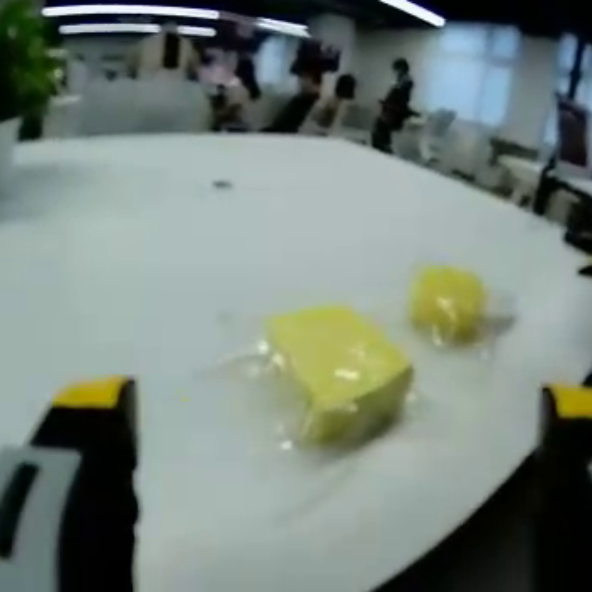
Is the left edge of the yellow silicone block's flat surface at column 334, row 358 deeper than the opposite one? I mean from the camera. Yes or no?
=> No.
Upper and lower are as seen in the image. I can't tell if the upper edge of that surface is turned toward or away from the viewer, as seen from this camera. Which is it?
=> Away.
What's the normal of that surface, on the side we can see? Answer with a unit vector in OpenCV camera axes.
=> [0.11, -0.81, -0.58]
